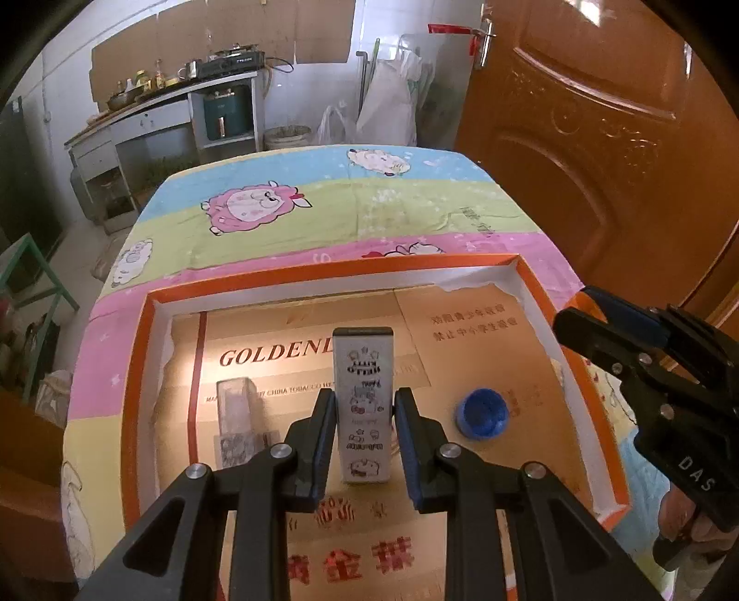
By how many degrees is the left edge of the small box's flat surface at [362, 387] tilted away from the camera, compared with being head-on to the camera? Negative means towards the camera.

-1

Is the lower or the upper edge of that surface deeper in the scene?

Lower.

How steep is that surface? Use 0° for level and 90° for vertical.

46 degrees.

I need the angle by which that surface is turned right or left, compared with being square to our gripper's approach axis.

1 degree right.

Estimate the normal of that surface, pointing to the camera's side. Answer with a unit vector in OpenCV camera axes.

x=0.03, y=0.09, z=-1.00

